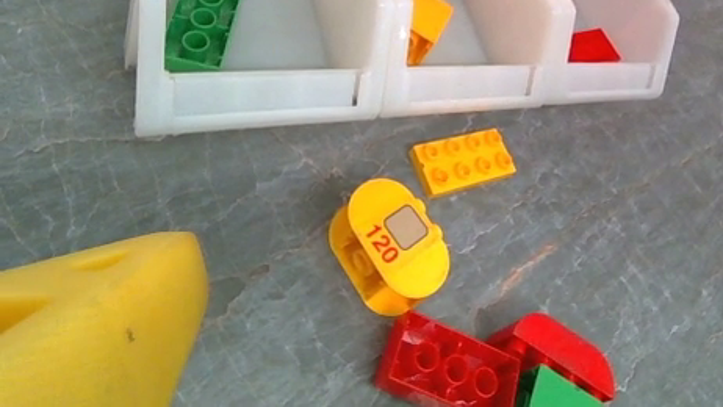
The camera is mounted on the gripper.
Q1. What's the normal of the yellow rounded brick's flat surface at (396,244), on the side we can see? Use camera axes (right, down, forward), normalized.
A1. [0.30, -0.39, -0.87]

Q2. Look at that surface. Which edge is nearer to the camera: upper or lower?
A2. Lower.

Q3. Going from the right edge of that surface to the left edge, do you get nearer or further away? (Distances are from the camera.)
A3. Nearer.

